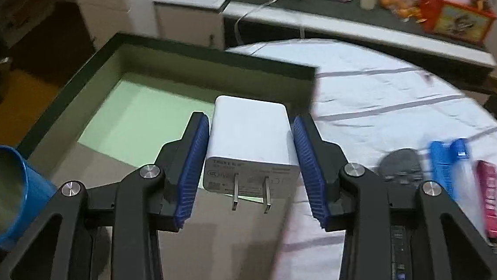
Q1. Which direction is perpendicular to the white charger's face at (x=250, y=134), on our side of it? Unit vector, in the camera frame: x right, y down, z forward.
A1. (0.12, -0.72, -0.69)

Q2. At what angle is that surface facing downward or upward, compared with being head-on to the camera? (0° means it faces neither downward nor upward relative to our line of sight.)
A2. 47 degrees up

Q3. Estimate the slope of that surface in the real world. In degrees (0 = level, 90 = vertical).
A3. 15 degrees

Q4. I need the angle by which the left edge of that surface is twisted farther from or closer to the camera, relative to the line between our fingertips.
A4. 7 degrees closer

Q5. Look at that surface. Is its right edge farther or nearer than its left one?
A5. farther

